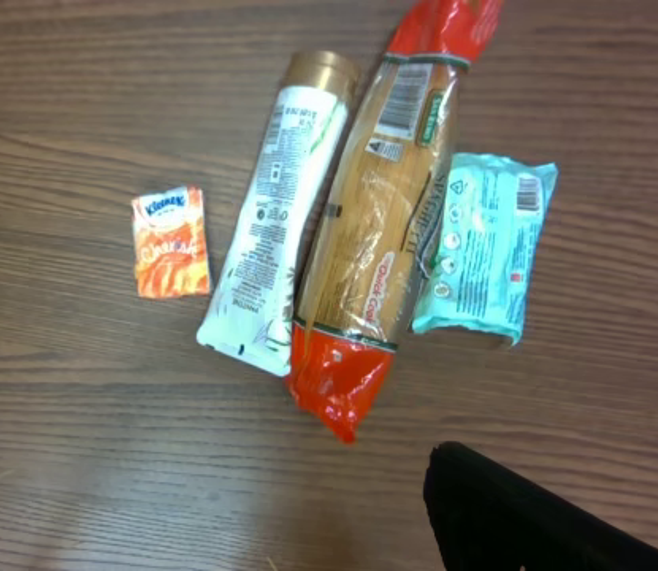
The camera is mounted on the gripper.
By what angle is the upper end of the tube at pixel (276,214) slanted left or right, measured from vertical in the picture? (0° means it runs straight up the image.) 17 degrees right
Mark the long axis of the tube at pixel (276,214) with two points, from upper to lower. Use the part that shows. (325,51) and (232,361)
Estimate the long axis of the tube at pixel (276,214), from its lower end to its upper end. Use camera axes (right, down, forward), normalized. x=0.30, y=-0.95, z=-0.08
